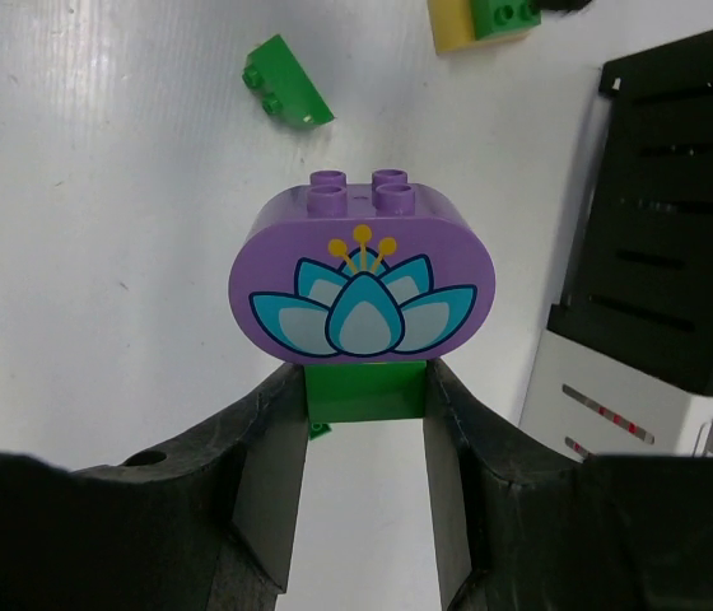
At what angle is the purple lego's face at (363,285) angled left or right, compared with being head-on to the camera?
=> Right by 3°
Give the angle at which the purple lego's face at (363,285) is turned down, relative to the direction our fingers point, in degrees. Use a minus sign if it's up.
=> -23
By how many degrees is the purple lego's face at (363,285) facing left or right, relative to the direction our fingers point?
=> Right by 6°
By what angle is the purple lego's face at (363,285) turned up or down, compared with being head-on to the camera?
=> Down by 25°
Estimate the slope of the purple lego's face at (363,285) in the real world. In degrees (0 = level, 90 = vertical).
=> 19°
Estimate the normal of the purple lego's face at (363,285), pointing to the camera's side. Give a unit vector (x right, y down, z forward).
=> [0.04, 0.46, -0.89]
